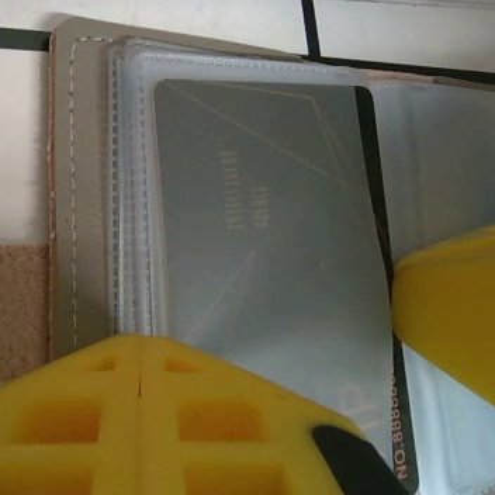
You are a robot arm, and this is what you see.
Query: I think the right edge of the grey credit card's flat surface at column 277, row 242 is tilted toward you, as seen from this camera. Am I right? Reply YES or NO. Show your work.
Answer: Normal (right, down, forward): [0.57, -0.03, -0.82]
Result: NO
